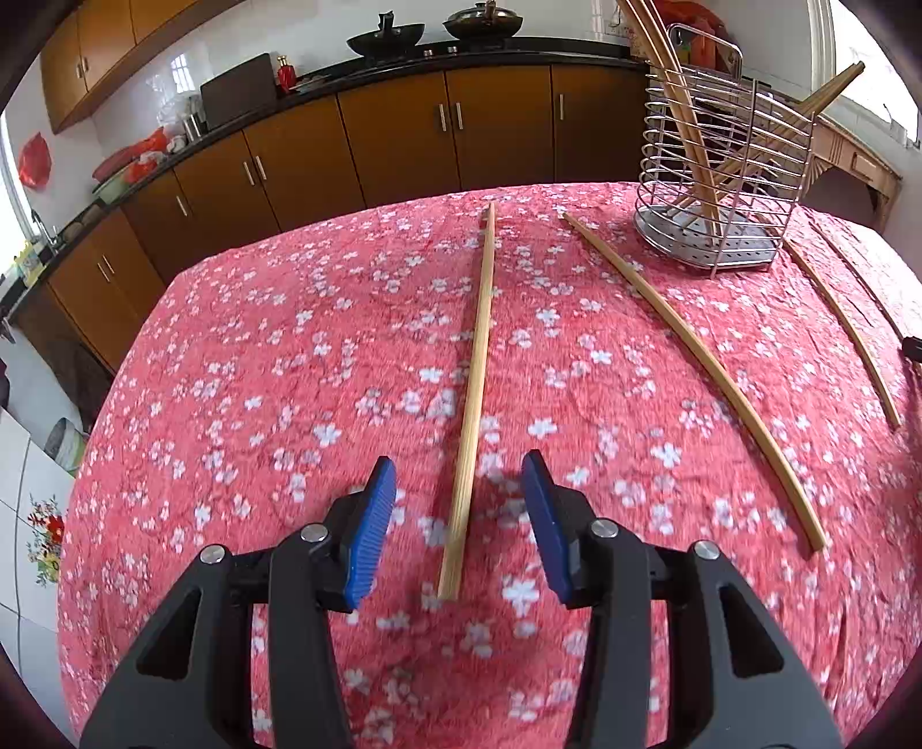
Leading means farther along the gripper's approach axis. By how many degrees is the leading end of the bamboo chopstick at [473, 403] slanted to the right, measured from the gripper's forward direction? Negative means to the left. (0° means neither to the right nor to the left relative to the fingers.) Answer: 8
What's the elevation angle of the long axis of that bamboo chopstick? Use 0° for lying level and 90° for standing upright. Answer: 0 degrees
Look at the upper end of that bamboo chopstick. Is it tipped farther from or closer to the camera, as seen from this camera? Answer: Farther from the camera
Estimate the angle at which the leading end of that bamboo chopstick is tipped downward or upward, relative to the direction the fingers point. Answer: Upward by 37 degrees
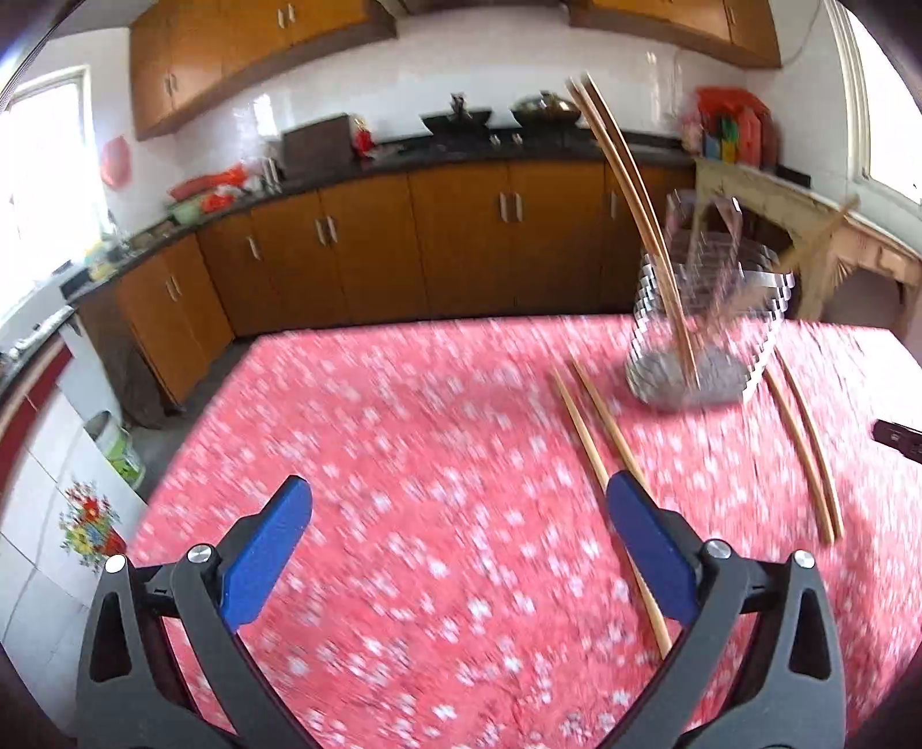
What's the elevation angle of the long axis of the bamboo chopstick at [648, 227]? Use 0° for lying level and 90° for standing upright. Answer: 63 degrees
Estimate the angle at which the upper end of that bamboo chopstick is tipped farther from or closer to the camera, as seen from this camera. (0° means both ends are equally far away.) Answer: Closer to the camera by 26 degrees
